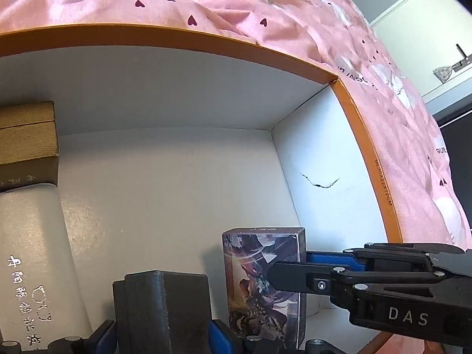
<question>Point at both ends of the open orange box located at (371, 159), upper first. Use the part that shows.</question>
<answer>(335, 79) and (395, 244)</answer>
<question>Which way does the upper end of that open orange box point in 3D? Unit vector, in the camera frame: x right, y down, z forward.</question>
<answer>[-0.28, -0.93, 0.25]</answer>
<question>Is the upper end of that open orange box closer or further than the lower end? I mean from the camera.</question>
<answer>Further.</answer>
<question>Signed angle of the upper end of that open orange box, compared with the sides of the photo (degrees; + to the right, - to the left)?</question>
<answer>-20</answer>
